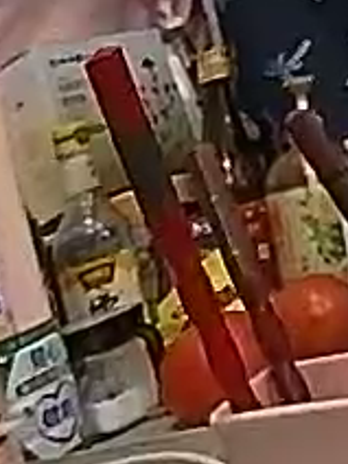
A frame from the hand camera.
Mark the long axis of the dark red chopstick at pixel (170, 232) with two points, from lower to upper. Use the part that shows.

(249, 414) and (99, 50)

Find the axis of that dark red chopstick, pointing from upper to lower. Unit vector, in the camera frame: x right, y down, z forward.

[0.40, 0.86, 0.31]

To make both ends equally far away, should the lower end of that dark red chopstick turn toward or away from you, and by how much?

Turn it 18° toward me.

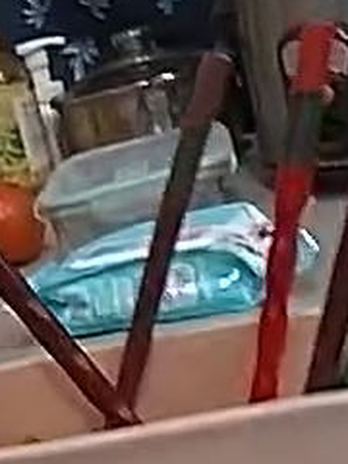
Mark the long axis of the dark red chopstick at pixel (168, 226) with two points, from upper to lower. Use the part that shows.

(220, 50) and (123, 404)

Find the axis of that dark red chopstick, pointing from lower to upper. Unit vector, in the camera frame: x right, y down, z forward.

[0.24, -0.97, -0.08]

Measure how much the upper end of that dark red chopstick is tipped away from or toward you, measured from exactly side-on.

4° toward.

